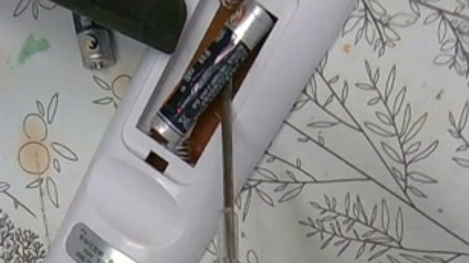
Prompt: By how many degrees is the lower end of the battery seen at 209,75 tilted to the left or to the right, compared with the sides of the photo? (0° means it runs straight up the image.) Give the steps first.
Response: Ends: lower 159,138; upper 264,8
Result: left by 39°

